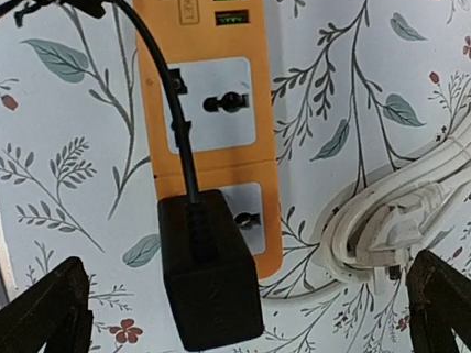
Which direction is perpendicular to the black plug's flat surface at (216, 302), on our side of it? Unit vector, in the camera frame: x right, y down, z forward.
x=0.23, y=0.32, z=-0.92
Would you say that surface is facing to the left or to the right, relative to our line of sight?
Right
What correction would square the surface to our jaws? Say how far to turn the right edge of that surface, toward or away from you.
Turn it 15° toward me
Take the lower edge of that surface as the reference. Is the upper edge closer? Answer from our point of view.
Yes
